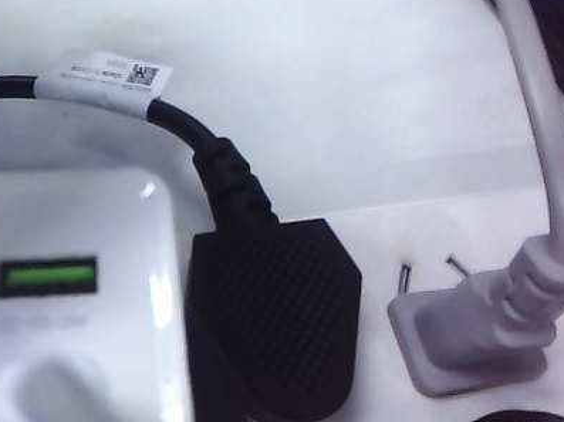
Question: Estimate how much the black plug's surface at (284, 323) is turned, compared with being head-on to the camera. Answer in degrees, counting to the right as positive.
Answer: 12

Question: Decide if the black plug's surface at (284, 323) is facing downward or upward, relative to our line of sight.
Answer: upward

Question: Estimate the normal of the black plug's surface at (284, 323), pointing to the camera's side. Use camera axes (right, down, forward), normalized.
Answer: (0.19, -0.39, -0.90)

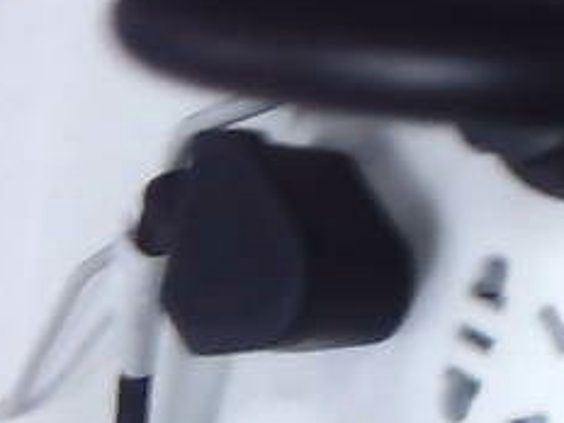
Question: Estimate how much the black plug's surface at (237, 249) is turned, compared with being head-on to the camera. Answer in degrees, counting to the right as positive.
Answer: -56

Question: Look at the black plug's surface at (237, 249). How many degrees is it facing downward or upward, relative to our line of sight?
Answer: 7 deg upward

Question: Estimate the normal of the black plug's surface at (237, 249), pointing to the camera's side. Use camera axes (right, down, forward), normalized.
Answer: (-0.81, -0.09, -0.58)

